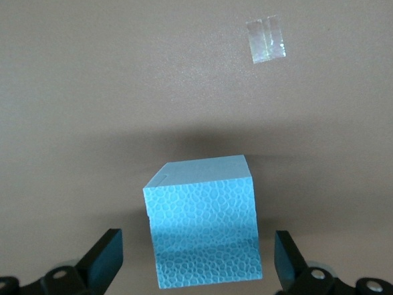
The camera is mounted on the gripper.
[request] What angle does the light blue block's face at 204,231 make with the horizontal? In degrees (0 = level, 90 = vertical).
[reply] 3 degrees
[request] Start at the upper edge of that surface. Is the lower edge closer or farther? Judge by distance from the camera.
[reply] farther
